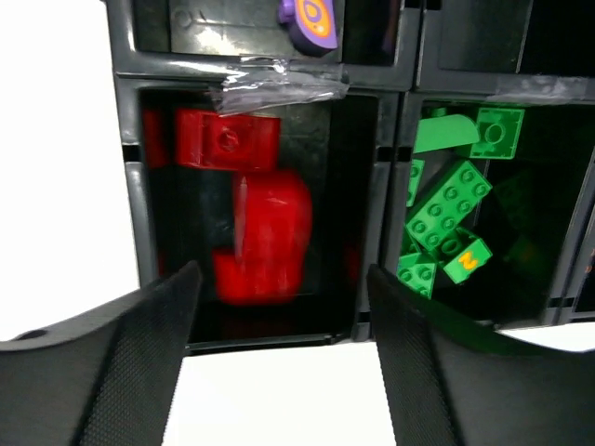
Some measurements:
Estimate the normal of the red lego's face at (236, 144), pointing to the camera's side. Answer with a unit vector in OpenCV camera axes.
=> (0.30, 0.40, -0.87)
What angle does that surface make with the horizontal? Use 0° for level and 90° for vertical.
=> 10 deg
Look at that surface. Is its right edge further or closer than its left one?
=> Further
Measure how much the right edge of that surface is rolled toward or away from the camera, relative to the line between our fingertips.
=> Away by 18 deg
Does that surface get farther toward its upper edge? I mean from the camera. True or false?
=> False
